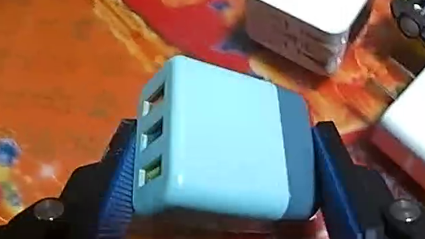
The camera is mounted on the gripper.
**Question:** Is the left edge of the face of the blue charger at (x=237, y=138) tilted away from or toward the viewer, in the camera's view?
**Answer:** Toward

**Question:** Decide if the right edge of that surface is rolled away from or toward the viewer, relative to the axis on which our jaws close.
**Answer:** Away

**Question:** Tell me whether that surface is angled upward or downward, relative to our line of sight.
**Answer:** Up

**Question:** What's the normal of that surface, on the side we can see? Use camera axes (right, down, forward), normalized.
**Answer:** x=0.47, y=-0.46, z=-0.75

